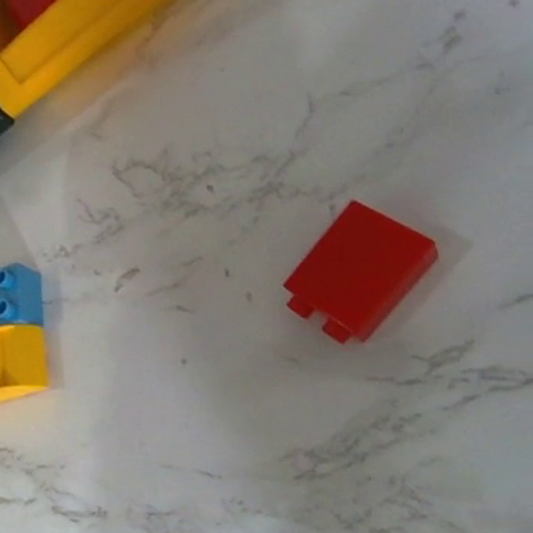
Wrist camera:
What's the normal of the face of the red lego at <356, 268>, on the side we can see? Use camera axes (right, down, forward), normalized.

x=-0.29, y=-0.31, z=-0.91

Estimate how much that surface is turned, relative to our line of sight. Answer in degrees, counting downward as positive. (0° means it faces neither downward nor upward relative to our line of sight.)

-18

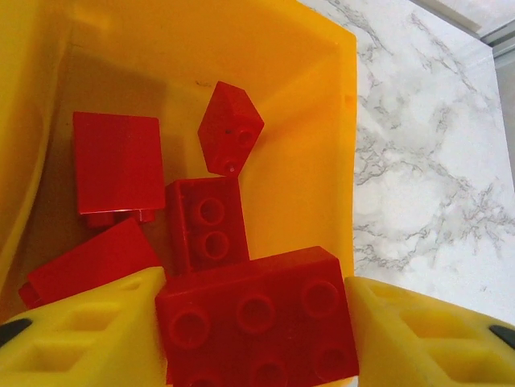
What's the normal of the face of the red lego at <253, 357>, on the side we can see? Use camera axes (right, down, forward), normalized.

x=0.14, y=-0.01, z=-0.99

